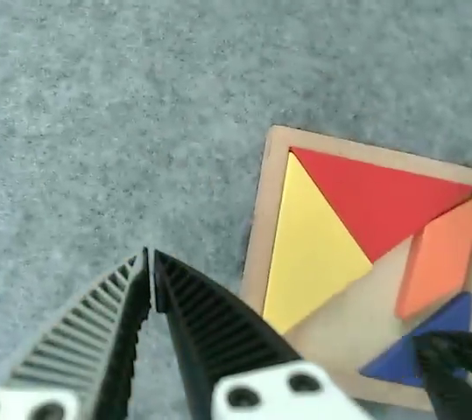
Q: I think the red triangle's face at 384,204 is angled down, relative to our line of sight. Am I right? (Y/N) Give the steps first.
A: Normal (right, down, forward): [0.20, -0.15, -0.97]
Result: N
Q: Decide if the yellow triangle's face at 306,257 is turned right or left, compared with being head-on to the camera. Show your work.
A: Normal (right, down, forward): [0.18, -0.15, -0.97]
Result: right
